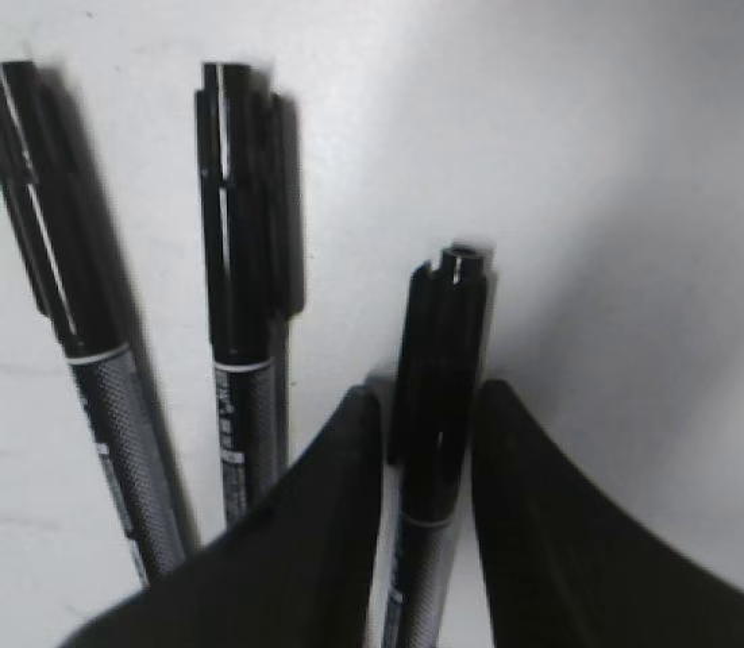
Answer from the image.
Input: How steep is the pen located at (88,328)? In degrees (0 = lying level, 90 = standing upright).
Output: 0 deg
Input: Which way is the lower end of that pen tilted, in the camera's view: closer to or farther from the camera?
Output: Farther
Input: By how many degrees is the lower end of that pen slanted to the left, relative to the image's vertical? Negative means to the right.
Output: -18
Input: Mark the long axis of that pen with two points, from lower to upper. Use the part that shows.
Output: (168,574) and (2,63)
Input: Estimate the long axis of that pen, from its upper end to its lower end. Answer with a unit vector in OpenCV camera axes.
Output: x=0.16, y=0.92, z=0.34
